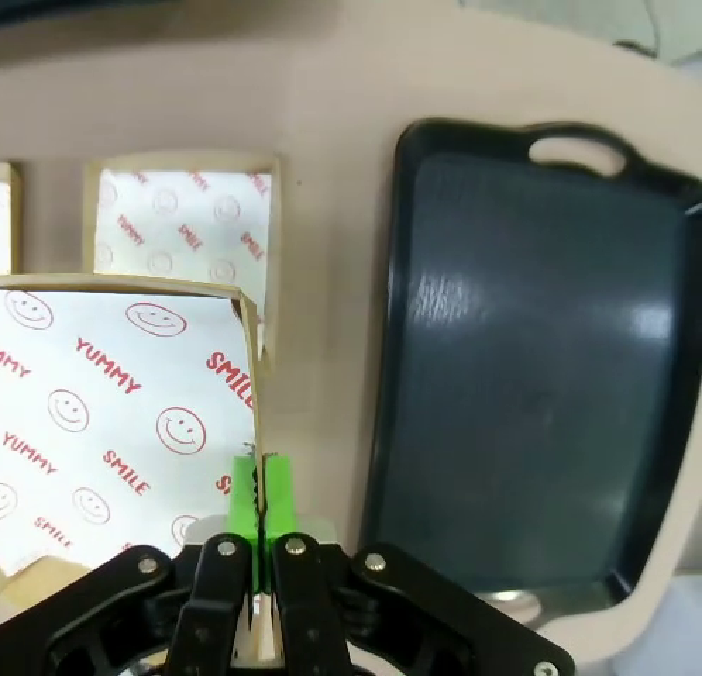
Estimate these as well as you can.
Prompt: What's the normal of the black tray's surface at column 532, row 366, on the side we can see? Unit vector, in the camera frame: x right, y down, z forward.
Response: [0.10, 0.19, -0.98]

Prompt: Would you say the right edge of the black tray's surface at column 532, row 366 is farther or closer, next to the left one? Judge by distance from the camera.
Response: farther

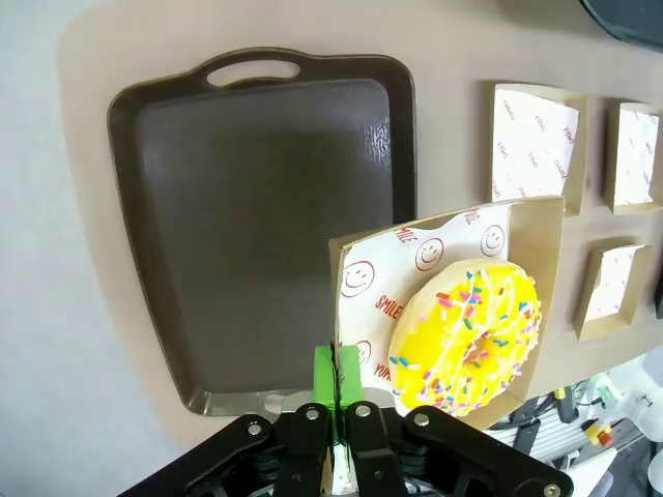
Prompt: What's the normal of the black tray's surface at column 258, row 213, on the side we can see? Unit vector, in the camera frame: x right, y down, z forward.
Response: [0.10, 0.35, -0.93]

